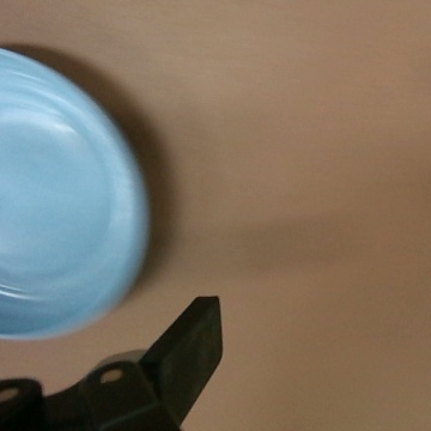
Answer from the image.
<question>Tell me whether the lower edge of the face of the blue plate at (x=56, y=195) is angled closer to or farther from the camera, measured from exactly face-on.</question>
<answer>Farther</answer>
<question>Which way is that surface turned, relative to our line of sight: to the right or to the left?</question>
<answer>Left</answer>
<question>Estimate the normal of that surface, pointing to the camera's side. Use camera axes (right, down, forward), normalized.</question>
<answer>x=-0.37, y=0.34, z=-0.87</answer>
